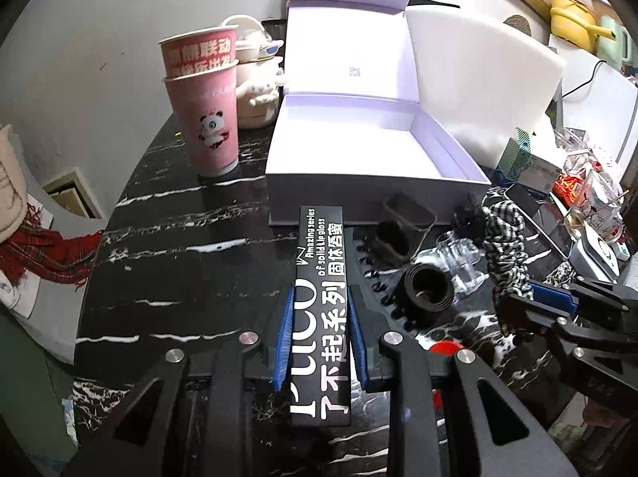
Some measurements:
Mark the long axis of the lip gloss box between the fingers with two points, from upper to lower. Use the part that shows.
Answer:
[320, 205] and [320, 427]
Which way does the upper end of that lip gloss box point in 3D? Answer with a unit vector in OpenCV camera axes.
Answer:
x=0.00, y=-0.81, z=0.59
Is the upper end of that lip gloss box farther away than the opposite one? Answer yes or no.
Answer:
yes
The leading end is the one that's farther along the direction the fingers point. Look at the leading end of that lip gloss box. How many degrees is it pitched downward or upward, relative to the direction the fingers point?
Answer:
upward by 36 degrees
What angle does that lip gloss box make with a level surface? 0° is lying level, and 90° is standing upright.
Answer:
3 degrees
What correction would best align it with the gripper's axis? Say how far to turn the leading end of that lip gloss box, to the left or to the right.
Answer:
0 degrees
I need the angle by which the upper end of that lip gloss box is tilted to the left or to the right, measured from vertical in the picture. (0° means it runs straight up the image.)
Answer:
0 degrees
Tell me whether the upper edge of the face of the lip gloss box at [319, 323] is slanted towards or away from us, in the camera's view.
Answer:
away from us
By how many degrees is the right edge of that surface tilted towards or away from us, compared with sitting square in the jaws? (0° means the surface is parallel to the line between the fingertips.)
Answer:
away from us by 1 degree
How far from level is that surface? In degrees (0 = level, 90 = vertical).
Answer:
4 degrees
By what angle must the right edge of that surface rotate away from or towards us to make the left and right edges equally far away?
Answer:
turn it towards us by 2 degrees
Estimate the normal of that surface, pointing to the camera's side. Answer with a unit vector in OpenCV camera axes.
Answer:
x=0.03, y=-0.59, z=-0.81
